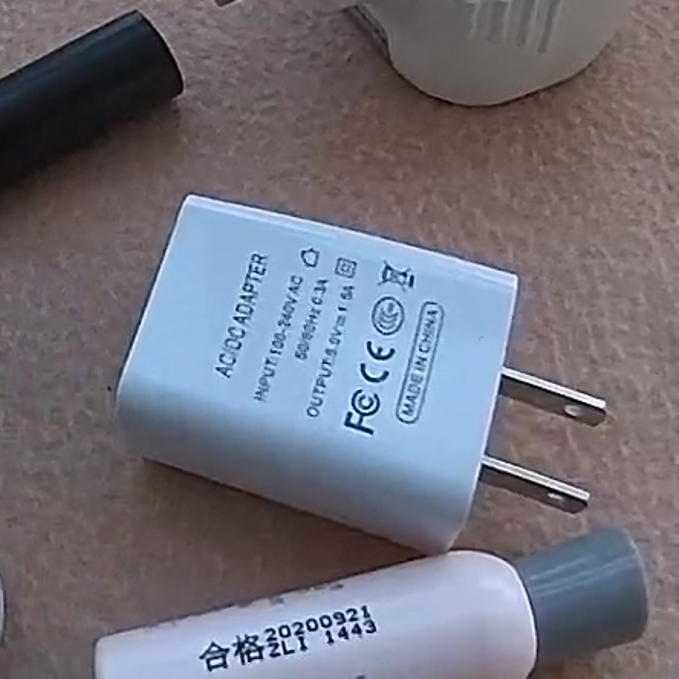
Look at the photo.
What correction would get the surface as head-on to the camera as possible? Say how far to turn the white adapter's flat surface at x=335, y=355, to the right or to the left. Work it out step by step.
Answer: Normal (right, down, forward): (0.03, -0.42, -0.91)
Result: Turn it to the left by 2°
